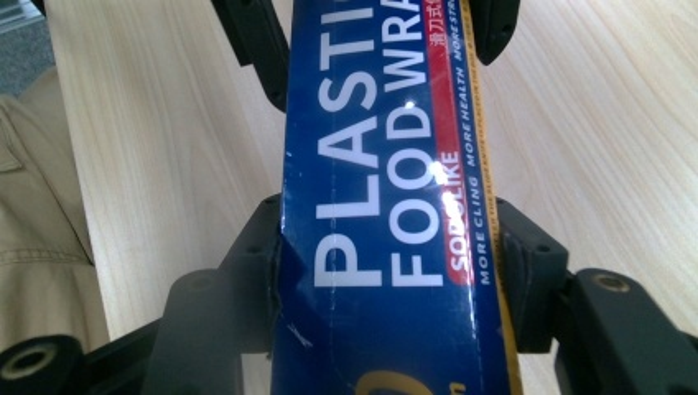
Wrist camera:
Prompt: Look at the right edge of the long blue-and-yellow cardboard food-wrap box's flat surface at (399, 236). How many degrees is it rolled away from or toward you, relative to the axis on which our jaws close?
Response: 8° toward me

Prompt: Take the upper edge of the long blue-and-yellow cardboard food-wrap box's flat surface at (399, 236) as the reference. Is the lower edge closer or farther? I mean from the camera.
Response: closer

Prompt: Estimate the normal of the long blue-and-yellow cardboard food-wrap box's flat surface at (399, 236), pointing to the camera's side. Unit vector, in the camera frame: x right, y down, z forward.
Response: x=-0.14, y=-0.32, z=-0.94

